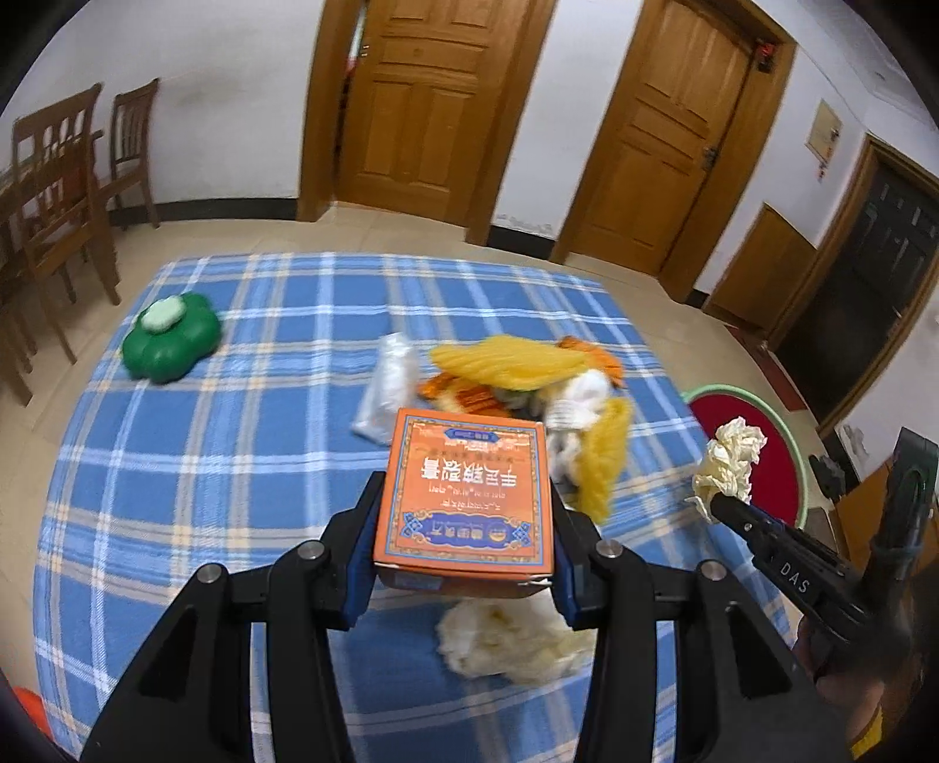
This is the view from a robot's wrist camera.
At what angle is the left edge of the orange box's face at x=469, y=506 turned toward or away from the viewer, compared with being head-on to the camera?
Toward the viewer by 7°.

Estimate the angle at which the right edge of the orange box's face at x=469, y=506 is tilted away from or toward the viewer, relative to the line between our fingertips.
Away from the viewer by 6°.

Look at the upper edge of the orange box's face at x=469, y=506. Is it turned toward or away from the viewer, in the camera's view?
Away from the viewer.

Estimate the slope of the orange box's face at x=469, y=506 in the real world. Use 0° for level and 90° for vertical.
8°.

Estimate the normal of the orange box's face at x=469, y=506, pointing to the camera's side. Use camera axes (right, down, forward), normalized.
[0.12, -0.63, -0.77]

